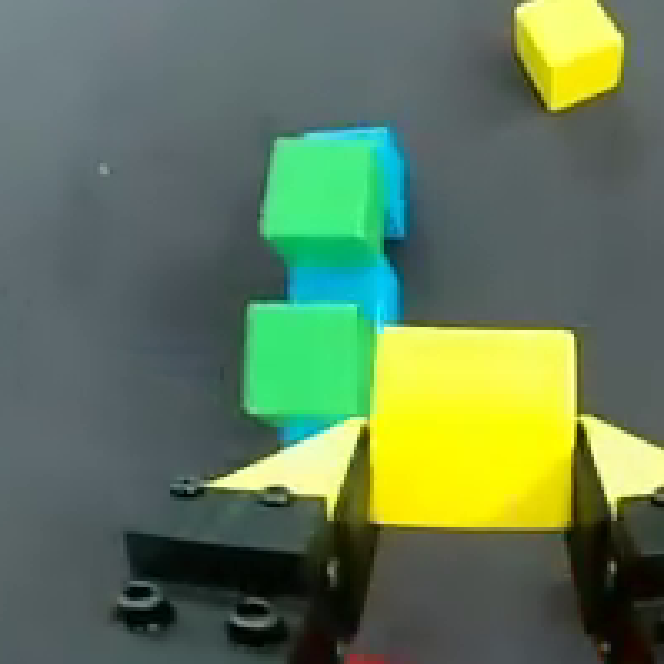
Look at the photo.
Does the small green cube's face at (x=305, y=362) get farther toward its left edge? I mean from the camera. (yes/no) yes
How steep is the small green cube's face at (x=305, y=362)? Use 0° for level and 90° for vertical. 1 degree
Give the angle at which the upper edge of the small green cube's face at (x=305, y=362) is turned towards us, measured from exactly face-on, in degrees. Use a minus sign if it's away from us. -11
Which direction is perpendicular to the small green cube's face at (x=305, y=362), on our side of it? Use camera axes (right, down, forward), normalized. [-0.24, -0.22, -0.94]
